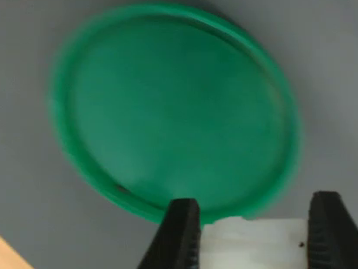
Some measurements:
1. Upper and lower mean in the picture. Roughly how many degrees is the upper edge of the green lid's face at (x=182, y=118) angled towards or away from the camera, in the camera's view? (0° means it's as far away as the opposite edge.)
30° towards the camera
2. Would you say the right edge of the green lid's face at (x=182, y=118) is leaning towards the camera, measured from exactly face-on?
Yes
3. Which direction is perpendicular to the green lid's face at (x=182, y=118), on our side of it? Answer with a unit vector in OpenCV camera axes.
(-0.26, 0.51, -0.82)
